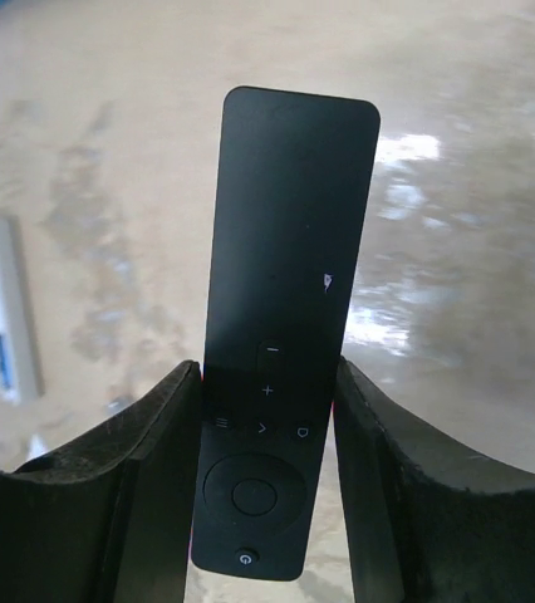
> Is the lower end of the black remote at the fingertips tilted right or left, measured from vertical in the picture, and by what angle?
6° left
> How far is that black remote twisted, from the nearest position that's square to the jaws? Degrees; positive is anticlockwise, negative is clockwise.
-7
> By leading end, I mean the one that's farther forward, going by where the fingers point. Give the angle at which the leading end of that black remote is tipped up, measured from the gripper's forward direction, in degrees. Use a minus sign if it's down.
58
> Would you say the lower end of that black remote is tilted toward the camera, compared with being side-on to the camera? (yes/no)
no
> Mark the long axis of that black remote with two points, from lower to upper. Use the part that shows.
<247, 577> and <300, 93>
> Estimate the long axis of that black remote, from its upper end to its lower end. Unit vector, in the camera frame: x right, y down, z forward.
[-0.10, 0.95, 0.30]
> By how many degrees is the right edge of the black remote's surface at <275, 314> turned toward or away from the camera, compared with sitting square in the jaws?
3° toward the camera
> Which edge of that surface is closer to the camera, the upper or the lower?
the upper edge
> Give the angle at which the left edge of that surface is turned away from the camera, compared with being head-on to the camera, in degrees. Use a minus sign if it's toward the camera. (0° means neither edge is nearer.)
3
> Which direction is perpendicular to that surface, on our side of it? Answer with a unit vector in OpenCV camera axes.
[-0.06, 0.29, -0.95]
